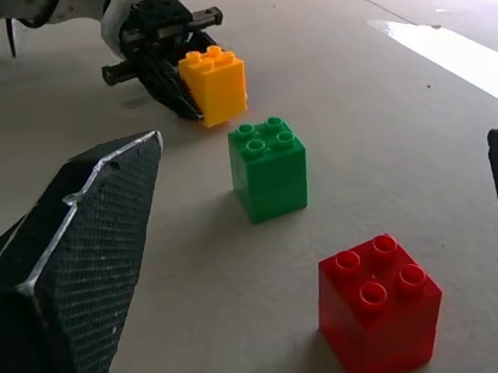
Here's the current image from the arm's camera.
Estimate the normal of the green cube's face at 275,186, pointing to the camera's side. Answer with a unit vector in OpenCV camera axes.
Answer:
x=0.29, y=0.52, z=-0.80
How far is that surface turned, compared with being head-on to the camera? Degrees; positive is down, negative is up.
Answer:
34
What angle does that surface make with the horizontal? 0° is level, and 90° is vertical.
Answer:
86 degrees
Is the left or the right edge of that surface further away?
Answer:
right
